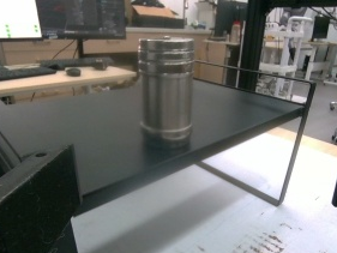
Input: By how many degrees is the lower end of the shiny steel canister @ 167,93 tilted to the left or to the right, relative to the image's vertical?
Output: left by 1 degree
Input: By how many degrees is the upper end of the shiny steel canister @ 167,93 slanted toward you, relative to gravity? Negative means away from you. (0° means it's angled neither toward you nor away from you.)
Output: 1
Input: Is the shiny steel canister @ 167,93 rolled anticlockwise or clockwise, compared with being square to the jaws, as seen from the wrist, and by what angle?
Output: clockwise by 2 degrees
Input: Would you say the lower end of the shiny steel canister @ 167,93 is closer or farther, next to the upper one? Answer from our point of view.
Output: farther
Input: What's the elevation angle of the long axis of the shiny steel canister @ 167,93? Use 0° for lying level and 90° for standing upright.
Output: 89 degrees
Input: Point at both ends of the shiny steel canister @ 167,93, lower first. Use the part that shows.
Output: 166,147 and 168,36
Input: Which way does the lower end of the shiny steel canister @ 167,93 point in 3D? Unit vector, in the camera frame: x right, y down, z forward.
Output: [-0.01, 0.93, 0.36]
